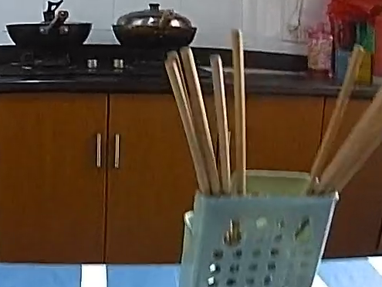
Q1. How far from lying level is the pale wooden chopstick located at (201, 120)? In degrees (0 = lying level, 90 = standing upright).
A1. 63 deg

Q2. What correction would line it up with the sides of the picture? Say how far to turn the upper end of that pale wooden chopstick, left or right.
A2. turn it 12 deg right

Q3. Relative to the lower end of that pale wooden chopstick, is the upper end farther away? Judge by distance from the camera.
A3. no

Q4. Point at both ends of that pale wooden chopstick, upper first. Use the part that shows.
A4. (184, 47) and (216, 195)

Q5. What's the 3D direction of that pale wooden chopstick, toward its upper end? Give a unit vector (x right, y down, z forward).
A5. [-0.18, -0.81, -0.56]

